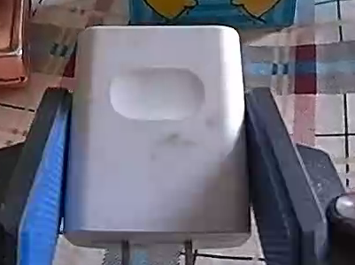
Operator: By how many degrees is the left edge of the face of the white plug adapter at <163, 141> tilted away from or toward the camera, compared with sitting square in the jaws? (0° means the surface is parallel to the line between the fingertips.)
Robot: Away by 3°.
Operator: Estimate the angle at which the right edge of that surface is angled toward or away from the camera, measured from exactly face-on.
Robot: Toward by 2°.
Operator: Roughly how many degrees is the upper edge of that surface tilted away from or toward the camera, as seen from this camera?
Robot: Away by 17°.
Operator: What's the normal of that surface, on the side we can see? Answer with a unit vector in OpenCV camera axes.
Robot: (-0.01, -0.31, -0.95)
